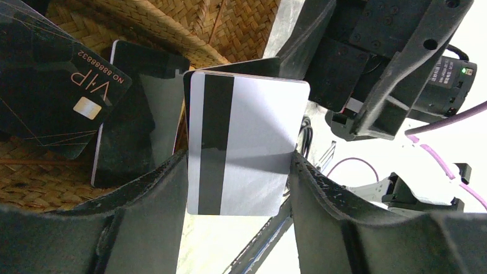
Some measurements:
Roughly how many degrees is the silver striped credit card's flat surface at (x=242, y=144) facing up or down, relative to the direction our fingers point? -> 22° up
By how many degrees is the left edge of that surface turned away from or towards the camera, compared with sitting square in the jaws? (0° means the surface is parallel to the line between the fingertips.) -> 5° towards
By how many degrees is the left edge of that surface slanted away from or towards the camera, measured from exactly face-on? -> 4° towards
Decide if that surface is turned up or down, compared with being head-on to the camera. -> down
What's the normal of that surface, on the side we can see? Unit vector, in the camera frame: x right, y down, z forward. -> [0.06, 0.51, -0.86]
